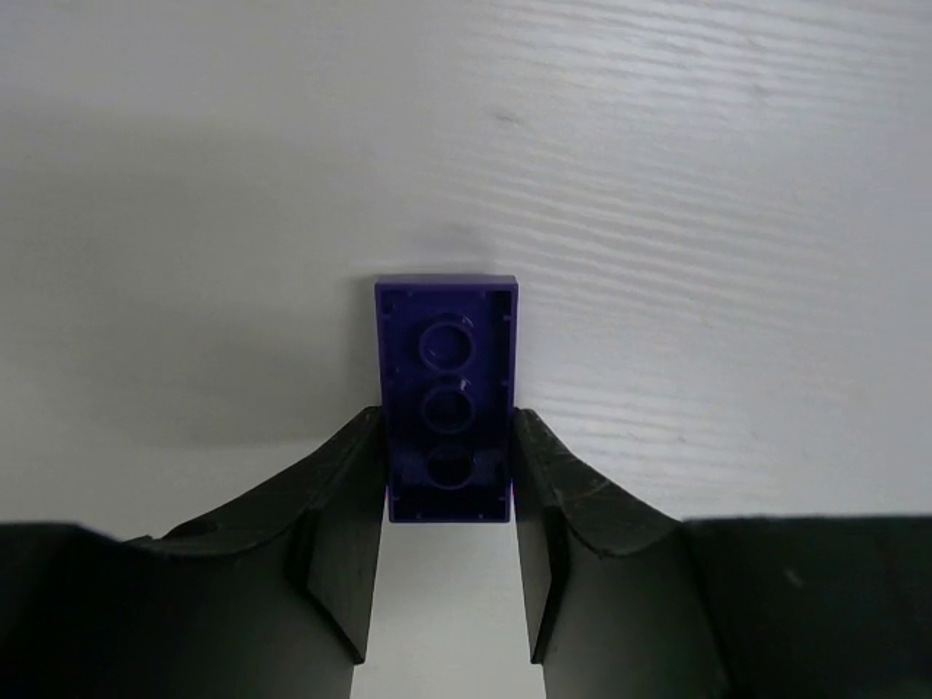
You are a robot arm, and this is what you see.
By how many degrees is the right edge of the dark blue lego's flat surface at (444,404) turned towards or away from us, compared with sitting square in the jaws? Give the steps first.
Normal (right, down, forward): (0.03, 0.27, -0.96)
Line between the fingertips: (1.00, -0.01, -0.01)
Result: 2 degrees away

